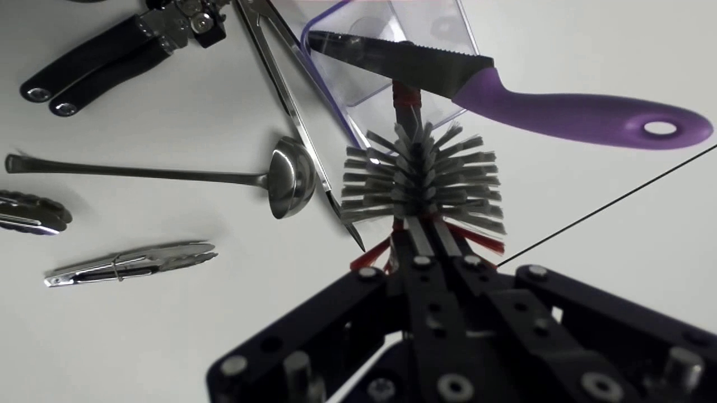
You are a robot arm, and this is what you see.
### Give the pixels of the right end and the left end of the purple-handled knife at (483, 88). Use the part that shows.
(697, 156) and (308, 33)

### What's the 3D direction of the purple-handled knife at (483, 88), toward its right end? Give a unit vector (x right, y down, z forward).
x=0.61, y=0.45, z=-0.65

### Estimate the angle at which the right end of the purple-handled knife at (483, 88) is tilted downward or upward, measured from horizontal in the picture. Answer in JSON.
{"direction": "down", "degrees": 18}

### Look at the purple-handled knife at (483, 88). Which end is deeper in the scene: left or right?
the left end

